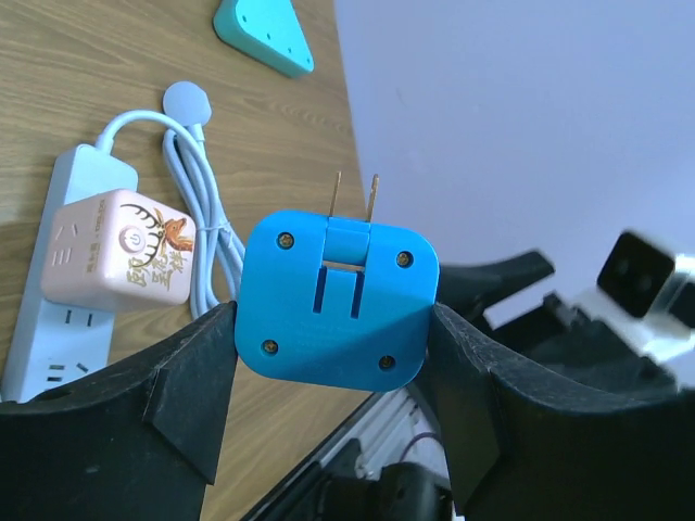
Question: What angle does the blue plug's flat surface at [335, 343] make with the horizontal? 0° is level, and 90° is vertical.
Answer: 59°.

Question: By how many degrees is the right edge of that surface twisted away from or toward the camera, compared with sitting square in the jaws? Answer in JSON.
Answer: {"direction": "away", "degrees": 5}

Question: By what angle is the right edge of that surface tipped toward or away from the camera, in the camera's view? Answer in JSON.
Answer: {"direction": "away", "degrees": 3}

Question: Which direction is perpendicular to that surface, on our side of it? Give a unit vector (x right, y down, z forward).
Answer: (0.08, 0.06, -1.00)

